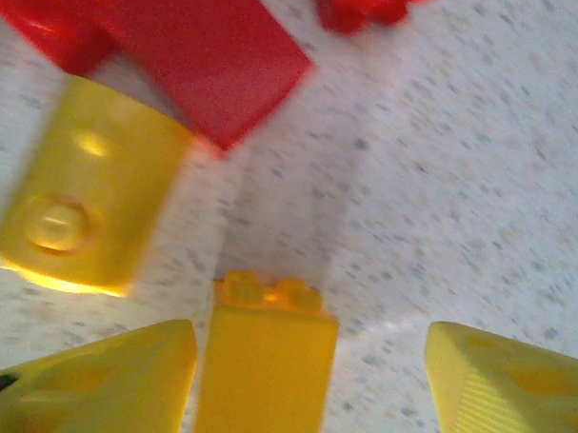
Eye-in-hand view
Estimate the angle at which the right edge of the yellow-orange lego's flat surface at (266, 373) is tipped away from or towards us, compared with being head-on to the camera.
Away from us by 7 deg.

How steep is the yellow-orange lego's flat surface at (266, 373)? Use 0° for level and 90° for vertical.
2 deg.

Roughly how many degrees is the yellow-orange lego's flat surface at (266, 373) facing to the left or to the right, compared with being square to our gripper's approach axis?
To the right by 15 deg.

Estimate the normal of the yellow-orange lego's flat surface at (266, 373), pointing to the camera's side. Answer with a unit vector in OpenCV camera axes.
x=0.17, y=0.04, z=-0.99

